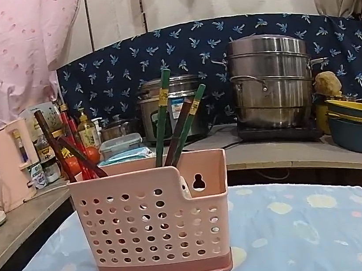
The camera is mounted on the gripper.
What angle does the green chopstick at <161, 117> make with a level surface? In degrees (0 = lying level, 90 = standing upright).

76 degrees

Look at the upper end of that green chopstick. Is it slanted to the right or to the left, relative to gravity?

right

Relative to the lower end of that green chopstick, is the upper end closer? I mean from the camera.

yes

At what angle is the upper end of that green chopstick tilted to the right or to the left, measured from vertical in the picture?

right by 4 degrees

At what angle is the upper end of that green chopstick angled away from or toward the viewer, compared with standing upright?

toward by 4 degrees

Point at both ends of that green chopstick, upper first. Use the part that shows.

<166, 68> and <159, 167>

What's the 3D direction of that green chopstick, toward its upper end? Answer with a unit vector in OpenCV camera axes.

[0.07, -0.97, -0.24]

